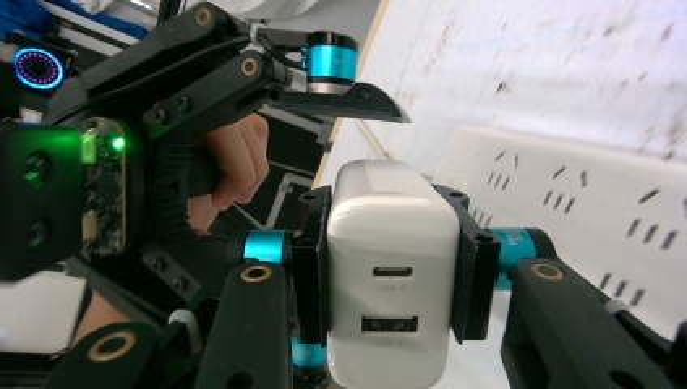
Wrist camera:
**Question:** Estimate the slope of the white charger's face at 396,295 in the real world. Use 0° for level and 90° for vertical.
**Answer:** 70 deg

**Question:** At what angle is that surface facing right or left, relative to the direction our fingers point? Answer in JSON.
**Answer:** {"direction": "none", "degrees": 0}

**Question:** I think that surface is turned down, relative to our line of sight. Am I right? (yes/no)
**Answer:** Yes

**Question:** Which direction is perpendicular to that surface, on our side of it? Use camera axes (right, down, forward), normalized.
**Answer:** (0.00, 0.22, -0.97)

